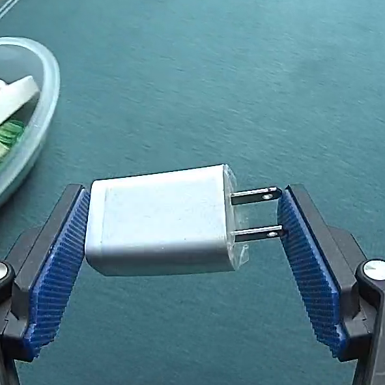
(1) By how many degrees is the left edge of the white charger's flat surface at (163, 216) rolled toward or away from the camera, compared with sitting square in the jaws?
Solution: 12° away
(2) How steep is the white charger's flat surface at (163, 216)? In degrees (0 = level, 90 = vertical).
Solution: 8°
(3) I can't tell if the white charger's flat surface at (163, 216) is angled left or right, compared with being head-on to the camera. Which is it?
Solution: left
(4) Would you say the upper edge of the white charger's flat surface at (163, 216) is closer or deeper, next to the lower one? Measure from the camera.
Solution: deeper
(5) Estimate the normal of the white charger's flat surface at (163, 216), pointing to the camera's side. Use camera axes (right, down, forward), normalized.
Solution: (-0.19, -0.40, -0.90)
